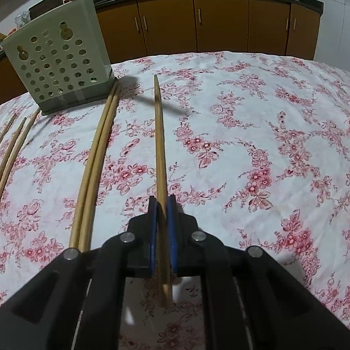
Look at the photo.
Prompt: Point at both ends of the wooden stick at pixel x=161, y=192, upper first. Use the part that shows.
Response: x=157, y=75 and x=166, y=307

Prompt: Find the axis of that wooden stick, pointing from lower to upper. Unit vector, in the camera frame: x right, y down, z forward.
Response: x=-0.07, y=-0.83, z=0.55

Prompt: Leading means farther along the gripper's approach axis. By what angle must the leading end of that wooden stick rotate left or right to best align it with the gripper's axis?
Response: turn it right by 2 deg

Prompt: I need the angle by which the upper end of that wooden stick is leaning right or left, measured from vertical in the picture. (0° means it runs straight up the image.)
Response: left by 2 deg

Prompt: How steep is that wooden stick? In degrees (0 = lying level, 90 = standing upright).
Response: 1 deg

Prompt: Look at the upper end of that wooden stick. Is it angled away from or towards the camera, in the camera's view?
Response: away from the camera

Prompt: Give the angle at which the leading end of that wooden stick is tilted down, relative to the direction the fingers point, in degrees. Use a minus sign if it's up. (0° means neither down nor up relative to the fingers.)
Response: -36

